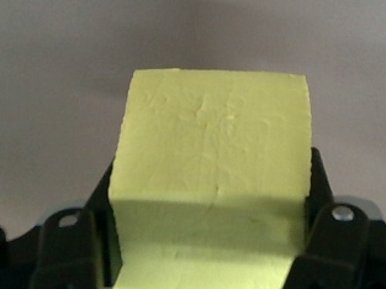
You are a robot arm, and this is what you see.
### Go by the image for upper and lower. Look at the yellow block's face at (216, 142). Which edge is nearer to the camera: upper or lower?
the lower edge

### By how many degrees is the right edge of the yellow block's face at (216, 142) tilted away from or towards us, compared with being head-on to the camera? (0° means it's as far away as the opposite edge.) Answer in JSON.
{"direction": "towards", "degrees": 2}

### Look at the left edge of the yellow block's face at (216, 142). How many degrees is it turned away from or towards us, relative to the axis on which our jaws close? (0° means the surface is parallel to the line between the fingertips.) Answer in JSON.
{"direction": "towards", "degrees": 1}

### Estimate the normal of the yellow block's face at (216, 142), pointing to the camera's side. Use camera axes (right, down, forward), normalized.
x=-0.07, y=-0.49, z=-0.87

